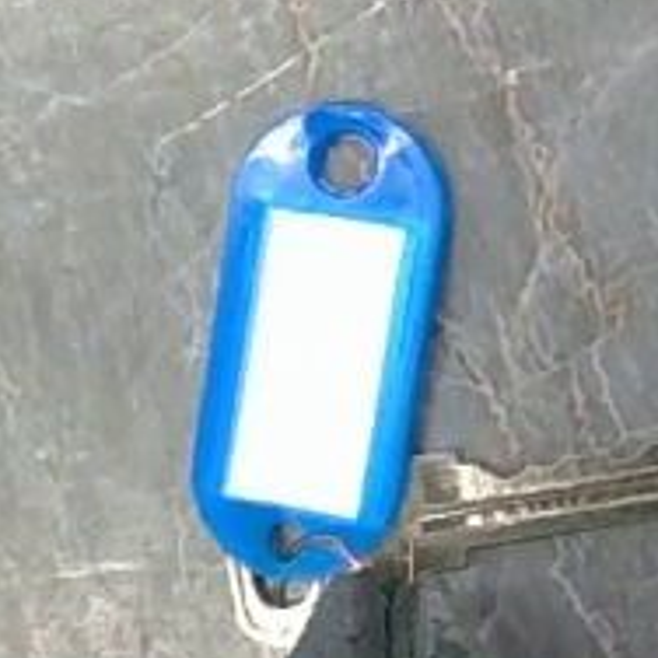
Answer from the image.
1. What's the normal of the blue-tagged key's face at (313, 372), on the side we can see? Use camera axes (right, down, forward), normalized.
[-0.17, 0.00, -0.99]
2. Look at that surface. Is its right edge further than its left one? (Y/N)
N
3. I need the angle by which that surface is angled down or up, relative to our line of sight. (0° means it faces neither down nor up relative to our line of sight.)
down by 1 deg
